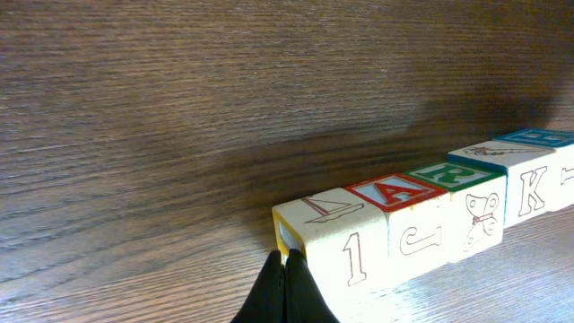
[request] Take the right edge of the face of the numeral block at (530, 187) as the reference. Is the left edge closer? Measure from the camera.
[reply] yep
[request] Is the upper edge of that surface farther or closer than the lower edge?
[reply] closer
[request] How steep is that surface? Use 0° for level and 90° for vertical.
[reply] 2°
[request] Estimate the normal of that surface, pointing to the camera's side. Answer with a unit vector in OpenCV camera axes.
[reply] [0.34, 0.16, -0.93]
